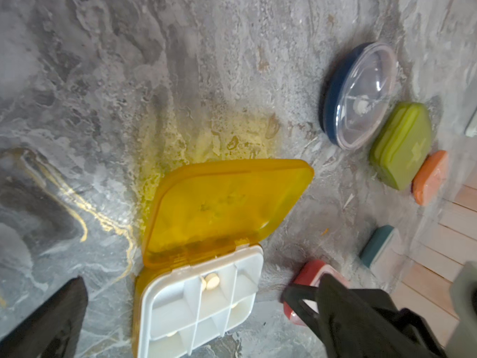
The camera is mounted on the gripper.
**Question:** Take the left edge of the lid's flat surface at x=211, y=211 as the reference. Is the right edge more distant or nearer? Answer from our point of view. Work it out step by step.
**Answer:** Normal (right, down, forward): [0.53, 0.51, -0.68]
Result: more distant

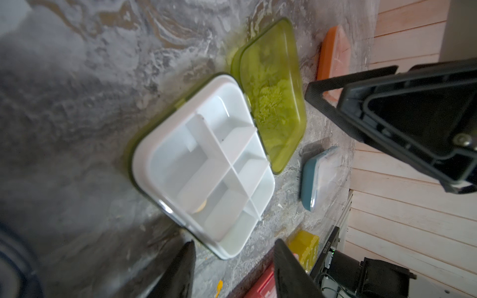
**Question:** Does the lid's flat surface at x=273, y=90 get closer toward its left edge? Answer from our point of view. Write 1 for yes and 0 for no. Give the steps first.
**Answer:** Normal (right, down, forward): [0.72, 0.16, -0.67]
Result: 1

